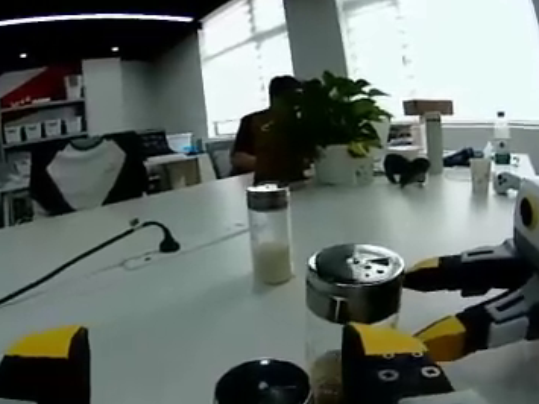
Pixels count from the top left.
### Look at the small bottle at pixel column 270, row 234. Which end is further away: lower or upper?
The lower end

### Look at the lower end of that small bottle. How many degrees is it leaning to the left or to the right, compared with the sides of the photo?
4 deg to the right

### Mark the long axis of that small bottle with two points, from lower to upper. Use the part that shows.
column 273, row 284 and column 265, row 184

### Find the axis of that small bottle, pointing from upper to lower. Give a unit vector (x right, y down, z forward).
(0.08, 0.97, 0.25)

